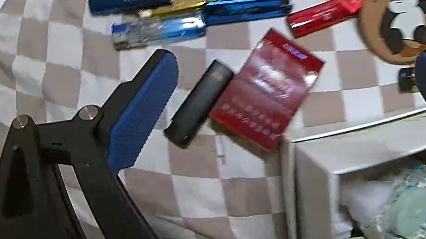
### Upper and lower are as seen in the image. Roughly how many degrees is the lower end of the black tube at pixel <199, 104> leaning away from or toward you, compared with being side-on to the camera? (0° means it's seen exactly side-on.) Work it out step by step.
Ends: lower <173, 143>; upper <225, 64>
Axis, upper to lower (right, down, forward): x=-0.53, y=0.85, z=0.02
Result: 0 deg

